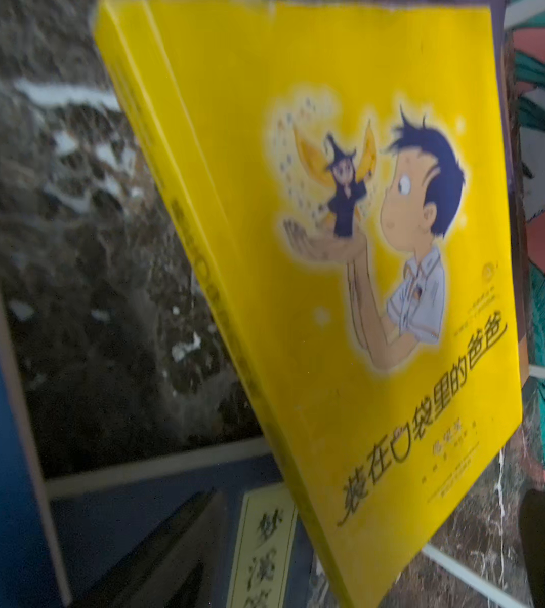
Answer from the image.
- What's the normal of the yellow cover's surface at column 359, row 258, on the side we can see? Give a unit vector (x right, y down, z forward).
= x=0.42, y=0.10, z=-0.90
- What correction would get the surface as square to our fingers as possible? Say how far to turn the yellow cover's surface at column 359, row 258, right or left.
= Turn it 41 degrees left
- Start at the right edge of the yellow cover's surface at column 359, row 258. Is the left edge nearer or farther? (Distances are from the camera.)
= Nearer
